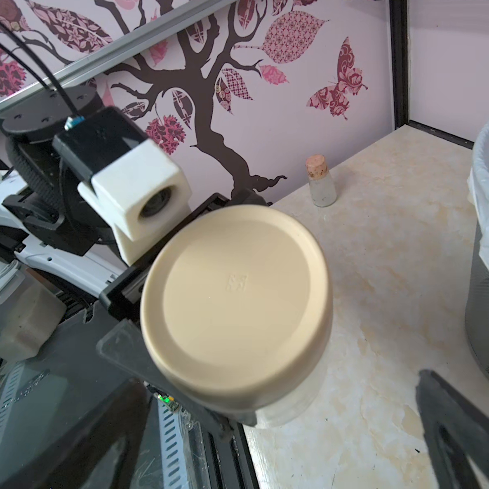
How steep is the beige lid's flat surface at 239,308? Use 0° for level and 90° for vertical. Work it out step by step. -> Normal (right, down, forward): x=-0.20, y=-0.52, z=-0.83
Up: x=-0.39, y=-0.66, z=-0.64
Result: 17°.
